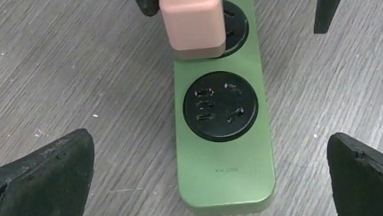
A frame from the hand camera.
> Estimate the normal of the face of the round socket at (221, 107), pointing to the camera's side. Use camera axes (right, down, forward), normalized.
[-0.11, -0.36, -0.93]
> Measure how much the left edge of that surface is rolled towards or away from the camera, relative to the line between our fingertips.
Away from the camera by 3°
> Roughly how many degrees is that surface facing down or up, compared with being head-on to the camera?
Up by 21°
